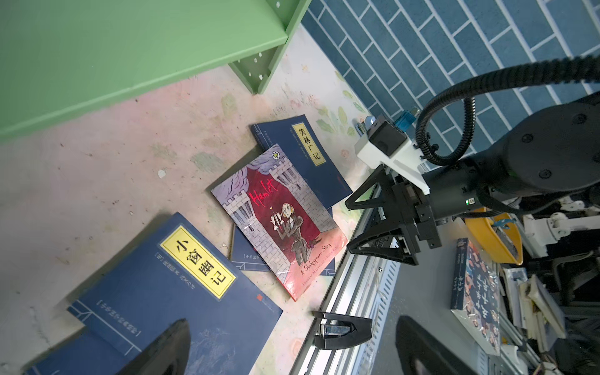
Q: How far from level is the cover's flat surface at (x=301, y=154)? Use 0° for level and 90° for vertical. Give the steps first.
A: Normal (right, down, forward): x=0.46, y=-0.44, z=-0.77
Up: x=0.53, y=-0.37, z=-0.76
Result: 6°
